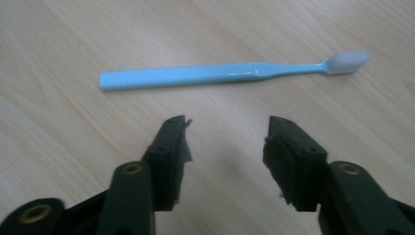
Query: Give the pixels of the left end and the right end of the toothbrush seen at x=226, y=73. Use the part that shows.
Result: x=98, y=82 and x=369, y=64
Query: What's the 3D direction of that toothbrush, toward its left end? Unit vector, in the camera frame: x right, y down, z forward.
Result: [-0.99, 0.09, -0.12]
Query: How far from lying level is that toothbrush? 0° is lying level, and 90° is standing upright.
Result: 1°
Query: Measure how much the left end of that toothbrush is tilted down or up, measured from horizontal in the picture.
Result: down by 4°
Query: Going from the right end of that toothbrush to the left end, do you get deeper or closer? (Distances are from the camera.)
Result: closer
